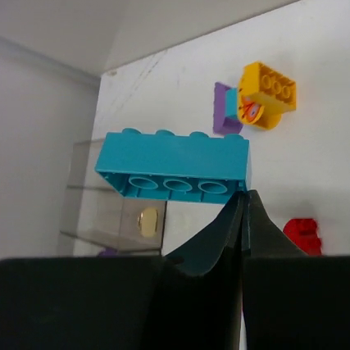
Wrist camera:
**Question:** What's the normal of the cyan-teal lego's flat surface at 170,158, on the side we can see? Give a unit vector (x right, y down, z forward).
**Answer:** (-0.20, -0.44, -0.87)

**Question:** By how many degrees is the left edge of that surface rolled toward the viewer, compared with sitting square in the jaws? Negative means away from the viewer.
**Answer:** 2

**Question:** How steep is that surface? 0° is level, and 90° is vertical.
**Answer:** 44°

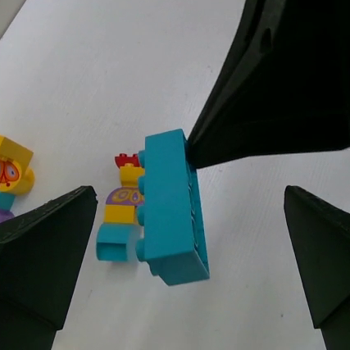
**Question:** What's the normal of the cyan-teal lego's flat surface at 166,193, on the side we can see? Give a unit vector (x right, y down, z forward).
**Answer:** (-0.26, -0.60, -0.76)

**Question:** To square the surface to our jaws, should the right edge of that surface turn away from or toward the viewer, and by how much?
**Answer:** Turn it 11° away from the viewer

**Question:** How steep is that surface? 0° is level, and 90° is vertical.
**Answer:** 28°

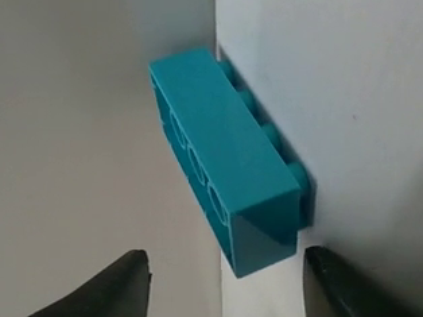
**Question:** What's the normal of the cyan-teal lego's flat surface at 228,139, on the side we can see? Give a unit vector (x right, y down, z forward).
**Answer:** (-0.08, -0.66, -0.75)

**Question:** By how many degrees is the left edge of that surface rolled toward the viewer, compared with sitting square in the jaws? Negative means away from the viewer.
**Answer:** -1

